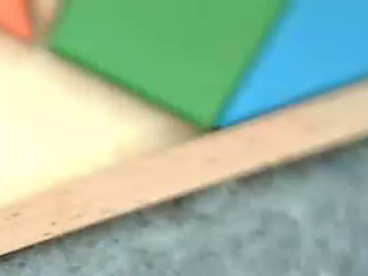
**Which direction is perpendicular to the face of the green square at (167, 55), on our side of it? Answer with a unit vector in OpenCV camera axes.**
[0.18, 0.22, -0.96]

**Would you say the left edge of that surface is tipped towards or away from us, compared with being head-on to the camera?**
Towards

